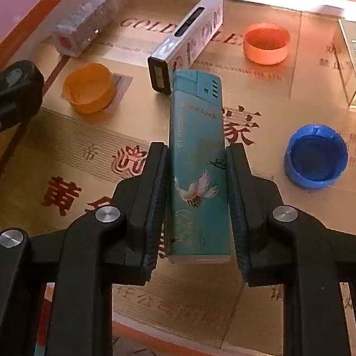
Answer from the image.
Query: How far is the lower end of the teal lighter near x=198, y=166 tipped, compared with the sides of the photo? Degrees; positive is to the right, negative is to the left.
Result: 2
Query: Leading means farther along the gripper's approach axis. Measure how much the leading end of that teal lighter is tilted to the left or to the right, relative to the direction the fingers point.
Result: left by 2 deg
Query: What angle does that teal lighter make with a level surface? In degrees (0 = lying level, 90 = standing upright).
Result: 0 deg
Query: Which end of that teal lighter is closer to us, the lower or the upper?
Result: lower
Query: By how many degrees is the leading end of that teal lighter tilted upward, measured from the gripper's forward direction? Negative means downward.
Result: 33
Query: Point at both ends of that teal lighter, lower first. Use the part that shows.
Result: x=201, y=262 and x=194, y=69
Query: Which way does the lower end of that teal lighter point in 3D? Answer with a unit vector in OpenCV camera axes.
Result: (0.00, 0.92, -0.39)
